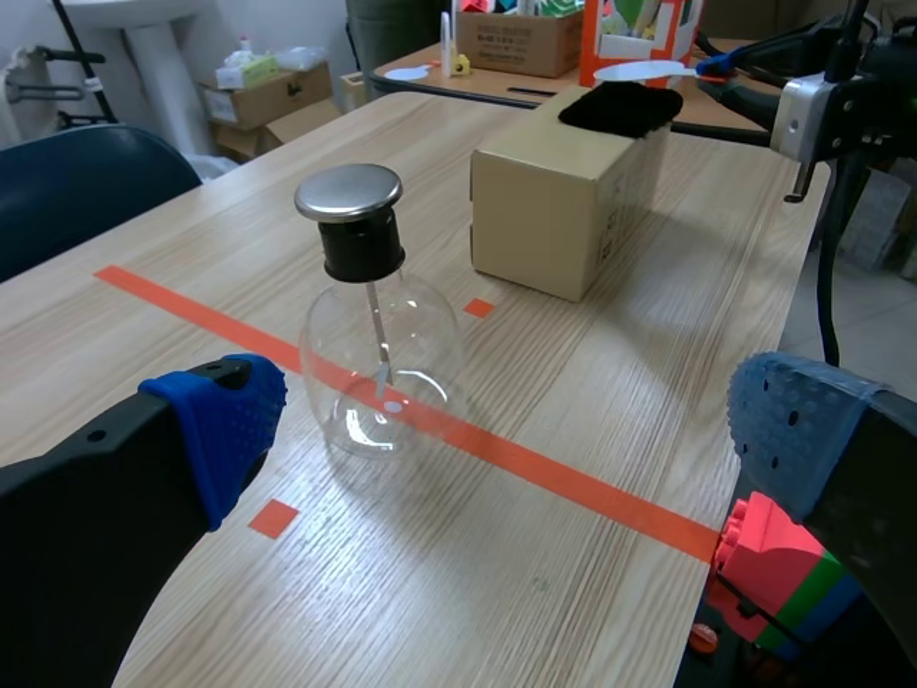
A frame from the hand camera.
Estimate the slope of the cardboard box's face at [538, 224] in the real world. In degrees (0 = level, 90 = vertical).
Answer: 89°
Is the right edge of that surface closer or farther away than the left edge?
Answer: closer
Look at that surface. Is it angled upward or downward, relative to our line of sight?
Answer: down
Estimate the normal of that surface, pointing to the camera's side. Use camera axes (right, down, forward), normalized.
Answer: (-0.53, 0.57, -0.63)
